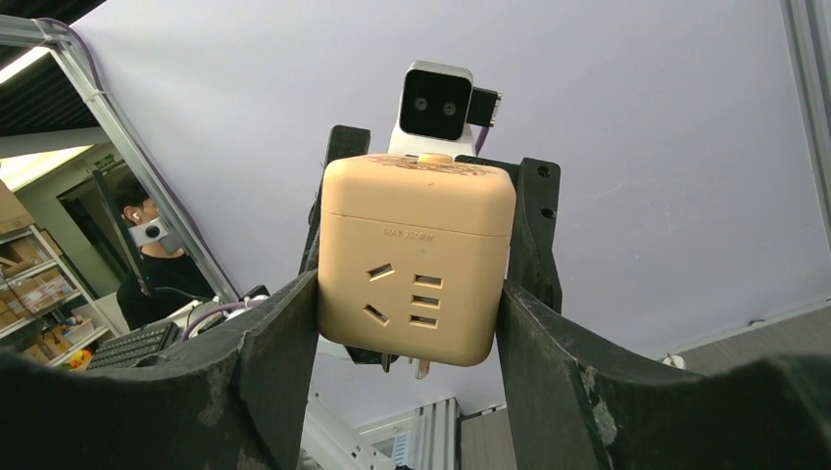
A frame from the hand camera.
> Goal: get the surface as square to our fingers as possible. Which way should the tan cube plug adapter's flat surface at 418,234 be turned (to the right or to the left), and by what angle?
turn it to the right by 13°
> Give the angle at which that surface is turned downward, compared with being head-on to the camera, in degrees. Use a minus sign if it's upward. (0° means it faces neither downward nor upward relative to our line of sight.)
12
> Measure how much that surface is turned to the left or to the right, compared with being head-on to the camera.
to the left by 10°
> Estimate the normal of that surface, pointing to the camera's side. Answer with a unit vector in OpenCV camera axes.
x=-0.18, y=0.21, z=-0.96
